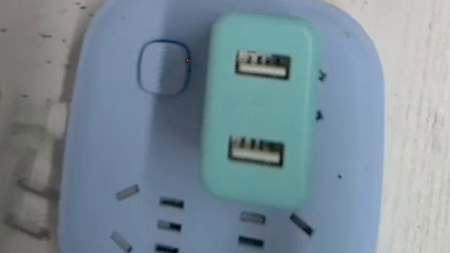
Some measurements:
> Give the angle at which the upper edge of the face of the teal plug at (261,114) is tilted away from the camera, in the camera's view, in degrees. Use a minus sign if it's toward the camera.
-8
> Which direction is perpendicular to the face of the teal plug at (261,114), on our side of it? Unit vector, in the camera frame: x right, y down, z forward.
(-0.11, 0.16, -0.98)
